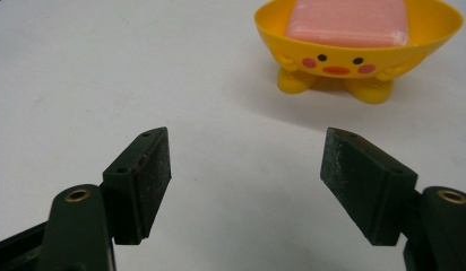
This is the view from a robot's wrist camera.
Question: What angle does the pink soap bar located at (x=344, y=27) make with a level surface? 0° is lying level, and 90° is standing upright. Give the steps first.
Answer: Ends: left (x=286, y=23); right (x=411, y=31)
Axis, right to left (right, down, forward): [-0.94, -0.20, 0.27]
Up: [-0.15, -0.56, -0.82]
Result: 2°

